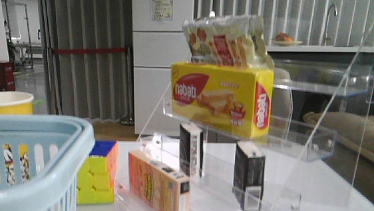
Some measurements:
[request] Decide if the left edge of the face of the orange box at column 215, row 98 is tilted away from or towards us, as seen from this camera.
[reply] Away from us
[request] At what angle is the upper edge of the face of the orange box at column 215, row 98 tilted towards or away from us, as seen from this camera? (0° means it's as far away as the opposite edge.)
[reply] 11 degrees towards us
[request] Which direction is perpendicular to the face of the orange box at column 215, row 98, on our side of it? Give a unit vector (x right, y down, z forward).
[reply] [-0.76, 0.15, -0.63]
